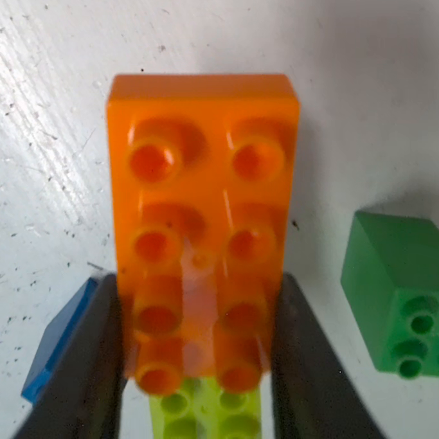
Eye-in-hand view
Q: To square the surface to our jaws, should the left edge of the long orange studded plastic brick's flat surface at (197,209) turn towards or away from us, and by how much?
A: Turn it away from us by 2 deg.
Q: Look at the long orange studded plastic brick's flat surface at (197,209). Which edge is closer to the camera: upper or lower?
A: The upper edge.
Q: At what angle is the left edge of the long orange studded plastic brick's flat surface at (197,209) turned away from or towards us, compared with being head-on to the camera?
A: Towards us by 2 deg.
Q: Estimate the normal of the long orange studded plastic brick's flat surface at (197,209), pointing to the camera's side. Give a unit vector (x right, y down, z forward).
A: (0.08, 0.57, -0.82)
